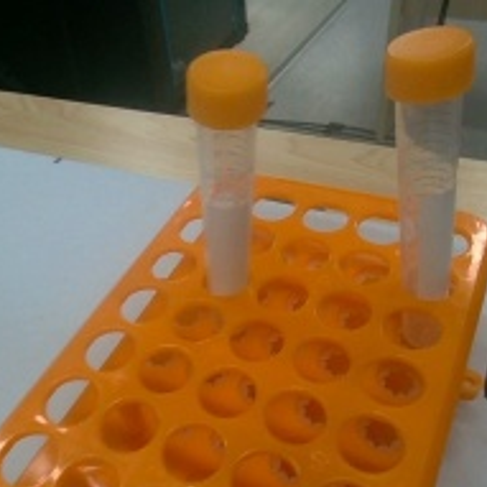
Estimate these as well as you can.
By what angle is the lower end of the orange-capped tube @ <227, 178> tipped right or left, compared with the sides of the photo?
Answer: 0 deg.
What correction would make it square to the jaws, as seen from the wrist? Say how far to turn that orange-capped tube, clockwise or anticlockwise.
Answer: Turn it 4 deg clockwise.
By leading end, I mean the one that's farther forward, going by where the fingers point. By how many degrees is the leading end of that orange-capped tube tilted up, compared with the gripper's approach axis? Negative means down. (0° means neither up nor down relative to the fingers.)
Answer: -54
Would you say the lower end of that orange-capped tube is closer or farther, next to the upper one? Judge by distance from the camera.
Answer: Farther.
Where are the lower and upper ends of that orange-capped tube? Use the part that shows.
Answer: <227, 294> and <226, 51>
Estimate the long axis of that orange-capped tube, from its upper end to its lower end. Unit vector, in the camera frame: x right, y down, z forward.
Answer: x=-0.02, y=0.68, z=0.73
